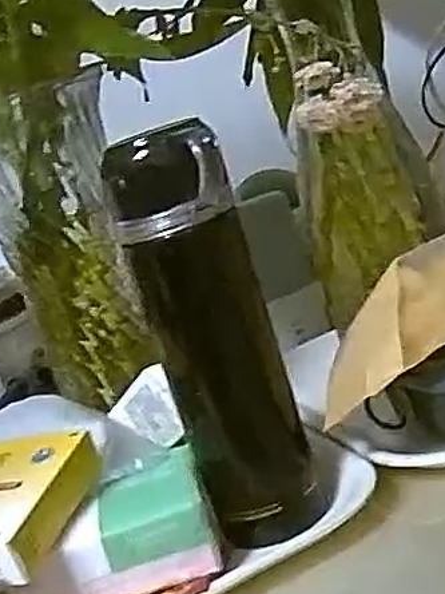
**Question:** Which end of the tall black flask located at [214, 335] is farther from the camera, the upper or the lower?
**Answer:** the lower end

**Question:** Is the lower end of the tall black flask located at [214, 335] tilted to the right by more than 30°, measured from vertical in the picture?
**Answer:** no

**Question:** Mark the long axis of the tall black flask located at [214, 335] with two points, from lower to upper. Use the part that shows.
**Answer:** [284, 540] and [151, 130]

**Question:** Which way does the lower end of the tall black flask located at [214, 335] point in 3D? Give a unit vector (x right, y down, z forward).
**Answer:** (0.31, 0.93, 0.21)

